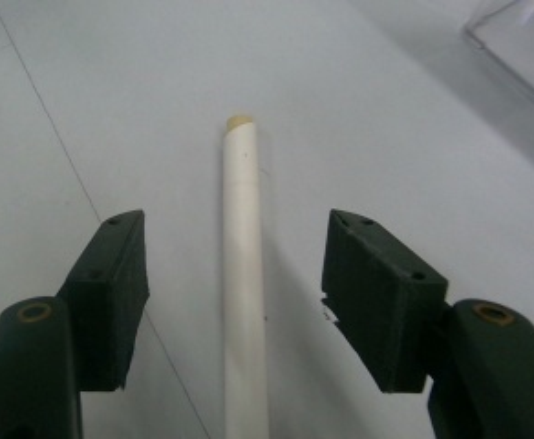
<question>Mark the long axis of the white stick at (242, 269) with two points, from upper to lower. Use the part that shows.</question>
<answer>(237, 116) and (247, 438)</answer>
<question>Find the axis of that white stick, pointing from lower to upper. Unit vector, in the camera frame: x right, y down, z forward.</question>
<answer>(-0.05, -0.93, 0.36)</answer>
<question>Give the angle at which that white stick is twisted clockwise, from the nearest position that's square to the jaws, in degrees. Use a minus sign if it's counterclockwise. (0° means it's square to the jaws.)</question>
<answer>0</answer>
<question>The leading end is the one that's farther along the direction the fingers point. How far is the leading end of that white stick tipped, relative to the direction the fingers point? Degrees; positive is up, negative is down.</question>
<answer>51</answer>
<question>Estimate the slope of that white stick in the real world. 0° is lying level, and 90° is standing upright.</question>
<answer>0 deg</answer>
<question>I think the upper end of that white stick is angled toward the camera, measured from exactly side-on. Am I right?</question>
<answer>nope</answer>
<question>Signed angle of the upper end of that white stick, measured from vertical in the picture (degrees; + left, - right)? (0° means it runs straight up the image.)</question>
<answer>2</answer>
